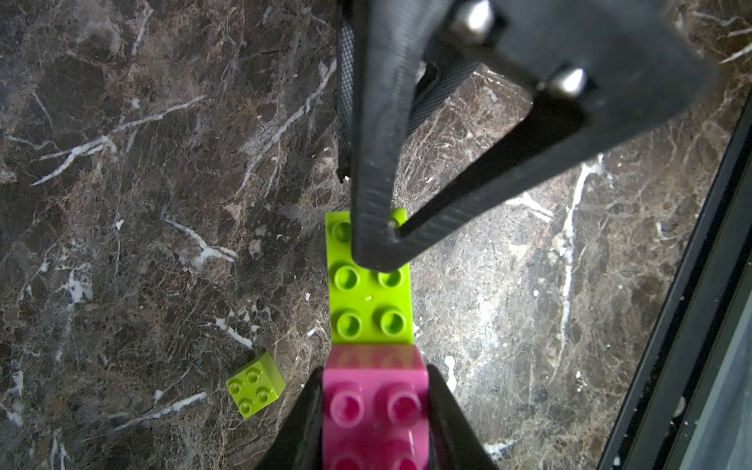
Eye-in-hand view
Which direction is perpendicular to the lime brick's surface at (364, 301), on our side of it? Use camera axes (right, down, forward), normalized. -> (-0.03, -0.03, -1.00)
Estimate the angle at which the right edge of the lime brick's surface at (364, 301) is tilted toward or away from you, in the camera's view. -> 4 degrees toward
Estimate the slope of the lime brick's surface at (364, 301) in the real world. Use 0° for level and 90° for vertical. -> 2 degrees
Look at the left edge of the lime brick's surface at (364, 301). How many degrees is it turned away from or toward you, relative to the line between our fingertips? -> 3 degrees away
